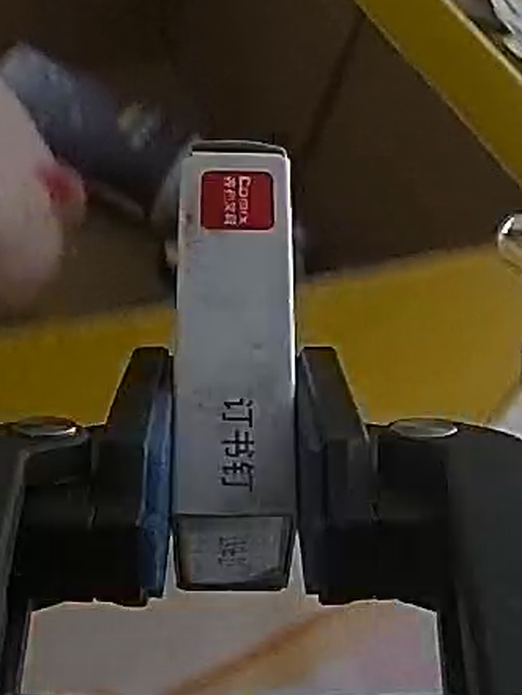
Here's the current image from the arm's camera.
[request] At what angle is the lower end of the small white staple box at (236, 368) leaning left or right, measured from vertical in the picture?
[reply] 2° left
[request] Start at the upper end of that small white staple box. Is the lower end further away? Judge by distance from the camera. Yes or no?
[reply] no
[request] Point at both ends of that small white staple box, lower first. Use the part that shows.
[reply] (230, 591) and (242, 144)
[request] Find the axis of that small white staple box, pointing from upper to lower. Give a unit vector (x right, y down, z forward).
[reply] x=-0.01, y=0.89, z=-0.45
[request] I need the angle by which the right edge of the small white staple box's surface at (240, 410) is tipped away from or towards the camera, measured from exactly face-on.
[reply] 3° towards
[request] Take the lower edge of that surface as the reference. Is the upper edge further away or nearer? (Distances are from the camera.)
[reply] further away
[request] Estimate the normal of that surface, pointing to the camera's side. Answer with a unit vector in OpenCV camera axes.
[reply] x=-0.03, y=-0.44, z=-0.90
